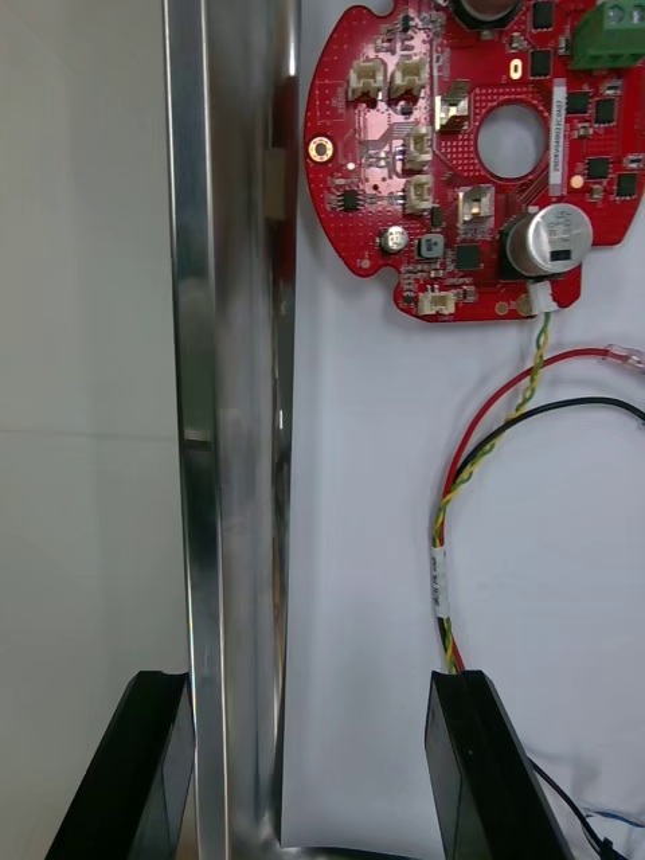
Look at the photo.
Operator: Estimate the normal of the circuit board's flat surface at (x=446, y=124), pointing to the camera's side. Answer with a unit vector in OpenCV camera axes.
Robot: [0.02, 0.19, -0.98]
